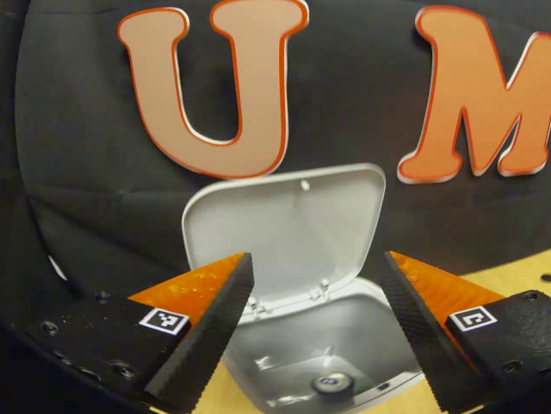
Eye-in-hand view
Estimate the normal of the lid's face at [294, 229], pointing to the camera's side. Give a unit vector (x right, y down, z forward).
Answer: x=0.40, y=0.52, z=-0.76
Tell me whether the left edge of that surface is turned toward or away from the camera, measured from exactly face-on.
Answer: toward
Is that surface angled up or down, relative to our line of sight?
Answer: down
